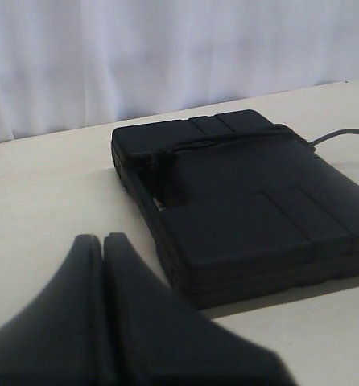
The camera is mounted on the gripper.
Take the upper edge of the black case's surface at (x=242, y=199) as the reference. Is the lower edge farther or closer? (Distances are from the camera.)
closer

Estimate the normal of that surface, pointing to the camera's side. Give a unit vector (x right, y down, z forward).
[0.01, -0.78, -0.63]

